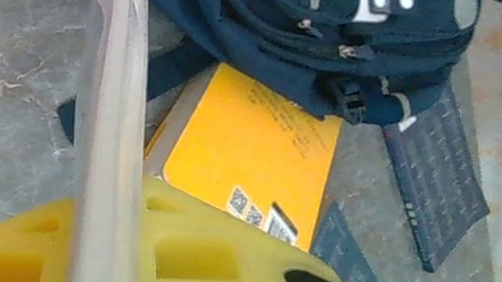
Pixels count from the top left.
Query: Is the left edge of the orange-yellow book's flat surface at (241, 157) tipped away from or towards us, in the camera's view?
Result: Towards.
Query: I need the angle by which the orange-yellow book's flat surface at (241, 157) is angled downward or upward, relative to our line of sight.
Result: Up by 8 degrees.
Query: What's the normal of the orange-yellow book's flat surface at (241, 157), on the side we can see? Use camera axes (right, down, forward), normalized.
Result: x=0.76, y=-0.11, z=-0.64
